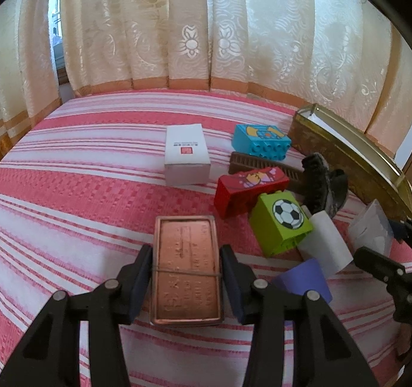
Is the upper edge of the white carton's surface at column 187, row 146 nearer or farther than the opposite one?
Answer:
Farther
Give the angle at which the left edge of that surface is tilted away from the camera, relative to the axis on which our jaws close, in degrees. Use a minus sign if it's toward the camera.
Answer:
1
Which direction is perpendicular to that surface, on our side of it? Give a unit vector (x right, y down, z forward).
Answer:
x=0.09, y=-0.65, z=-0.76
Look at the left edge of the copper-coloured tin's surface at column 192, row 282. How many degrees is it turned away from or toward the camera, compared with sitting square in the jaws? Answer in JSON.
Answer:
{"direction": "away", "degrees": 1}
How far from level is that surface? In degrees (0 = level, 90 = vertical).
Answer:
2°
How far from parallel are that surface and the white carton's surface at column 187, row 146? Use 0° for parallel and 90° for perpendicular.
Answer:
1°
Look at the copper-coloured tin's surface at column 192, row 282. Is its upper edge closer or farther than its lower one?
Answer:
Farther
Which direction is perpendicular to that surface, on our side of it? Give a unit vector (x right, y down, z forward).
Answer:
x=0.09, y=-0.64, z=-0.76
